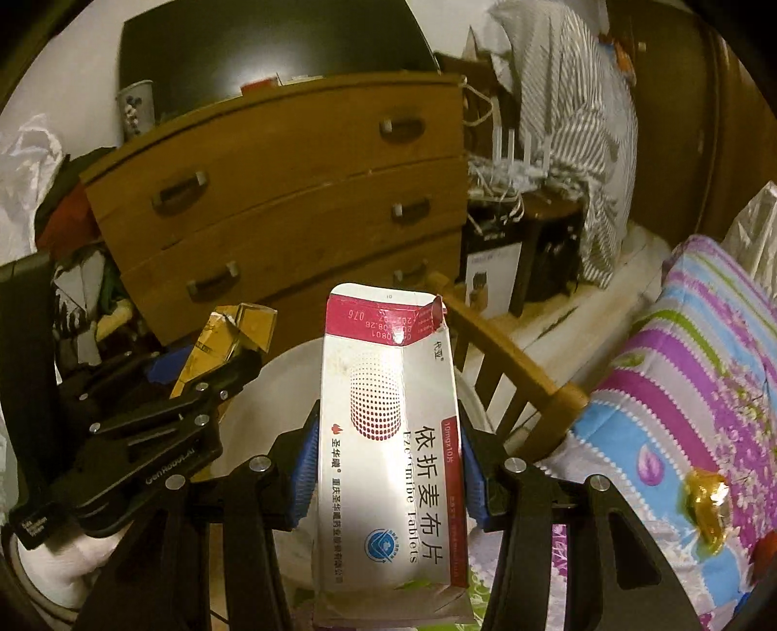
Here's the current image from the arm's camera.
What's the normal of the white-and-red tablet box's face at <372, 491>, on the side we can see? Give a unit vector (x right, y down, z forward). [0.28, -0.57, -0.78]
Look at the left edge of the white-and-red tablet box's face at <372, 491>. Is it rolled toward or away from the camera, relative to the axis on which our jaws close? toward
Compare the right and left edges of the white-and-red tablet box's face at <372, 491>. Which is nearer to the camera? left
